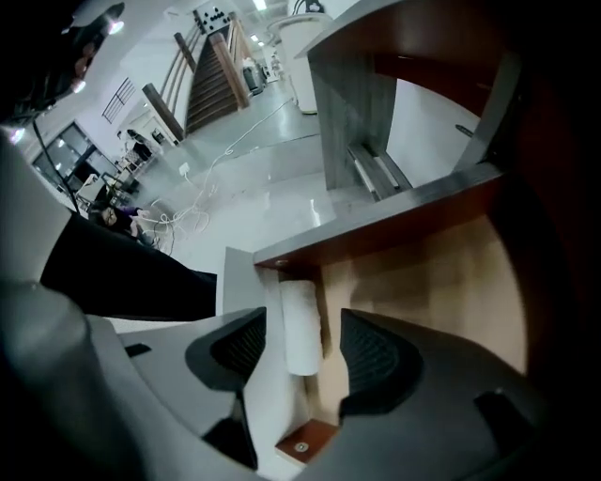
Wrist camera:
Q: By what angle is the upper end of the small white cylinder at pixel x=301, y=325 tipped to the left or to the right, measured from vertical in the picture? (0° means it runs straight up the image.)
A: To the left by 5 degrees
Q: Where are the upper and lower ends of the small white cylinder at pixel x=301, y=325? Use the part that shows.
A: x=297, y=279 and x=306, y=376
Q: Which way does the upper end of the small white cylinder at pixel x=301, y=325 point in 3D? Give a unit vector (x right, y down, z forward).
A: (-0.07, -0.94, 0.34)
